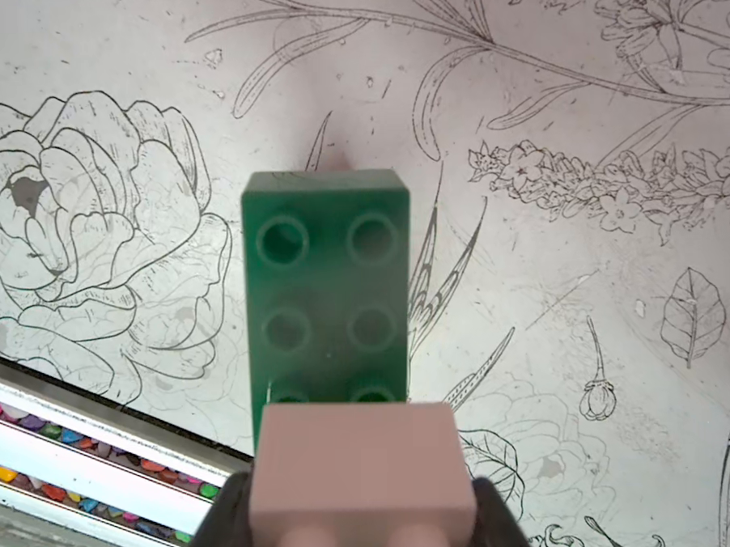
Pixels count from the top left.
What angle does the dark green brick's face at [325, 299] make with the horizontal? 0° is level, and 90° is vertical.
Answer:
3°
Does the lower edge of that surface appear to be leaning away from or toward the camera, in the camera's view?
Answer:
Away
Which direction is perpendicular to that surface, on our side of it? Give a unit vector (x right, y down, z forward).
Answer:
(0.11, 0.33, -0.94)
